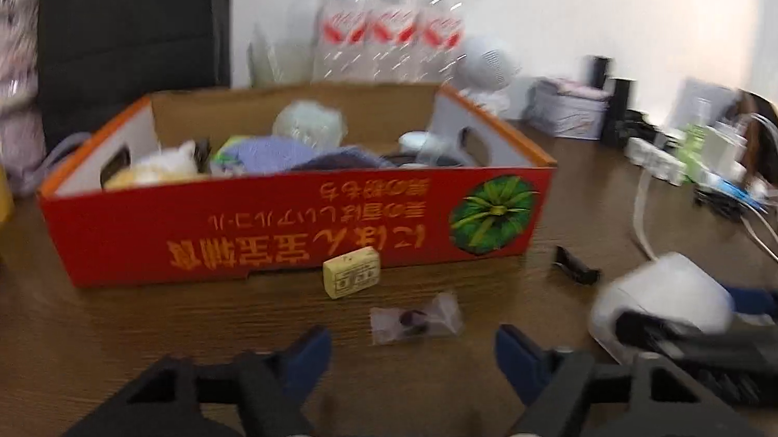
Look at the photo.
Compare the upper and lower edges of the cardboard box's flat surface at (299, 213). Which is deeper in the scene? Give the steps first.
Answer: Normal (right, down, forward): (0.22, 0.54, -0.81)
Result: lower
